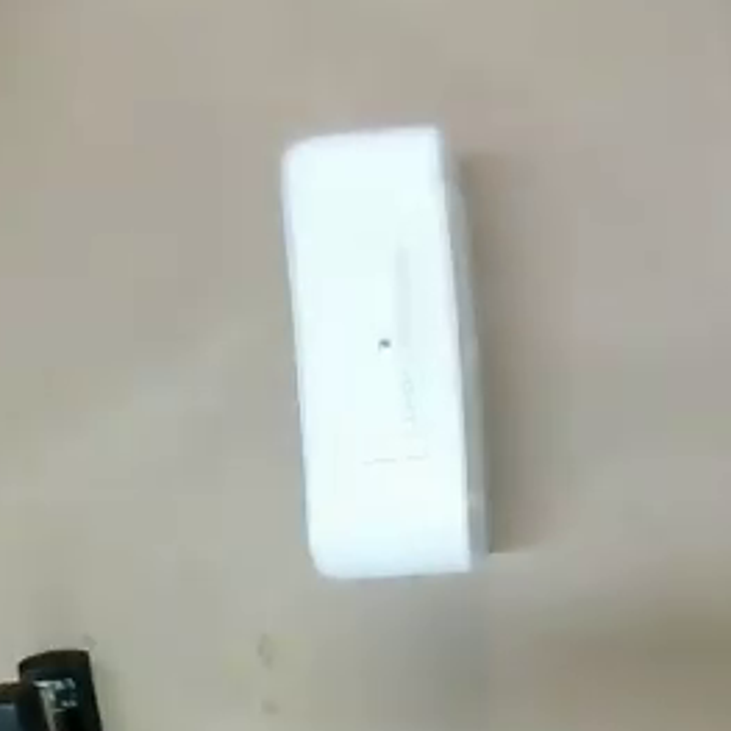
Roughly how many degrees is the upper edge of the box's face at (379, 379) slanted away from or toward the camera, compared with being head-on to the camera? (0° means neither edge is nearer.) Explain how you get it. Normal (right, down, forward): (-0.22, -0.07, -0.97)
Result: away from the camera by 3°
